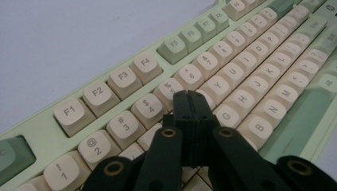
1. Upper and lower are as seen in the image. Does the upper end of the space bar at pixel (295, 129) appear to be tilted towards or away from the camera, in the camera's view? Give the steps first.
Ends: upper (323, 93); lower (270, 162)
Axis, lower to upper (right, down, forward): [0.75, -0.53, 0.39]
Result: Away
